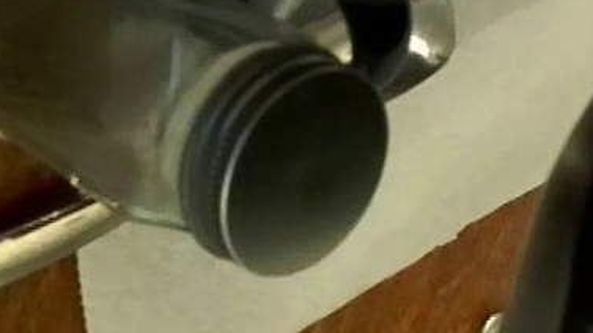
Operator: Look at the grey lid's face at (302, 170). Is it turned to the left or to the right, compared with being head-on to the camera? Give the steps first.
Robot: Normal (right, down, forward): x=0.65, y=0.34, z=-0.68
Result: To the right.
